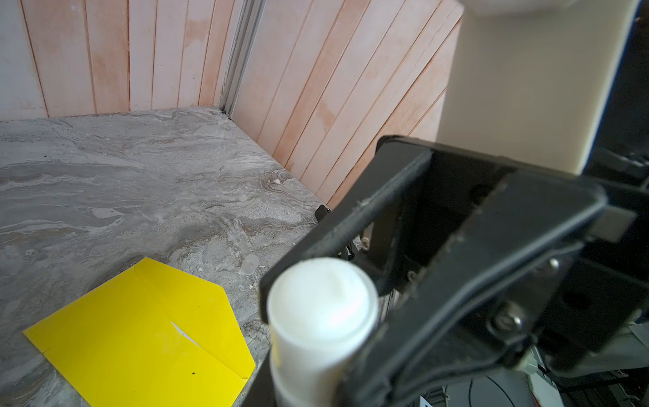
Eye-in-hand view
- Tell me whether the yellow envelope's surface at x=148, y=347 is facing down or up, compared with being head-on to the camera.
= Up
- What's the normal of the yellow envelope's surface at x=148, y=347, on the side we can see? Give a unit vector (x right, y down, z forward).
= x=0.50, y=-0.66, z=-0.56
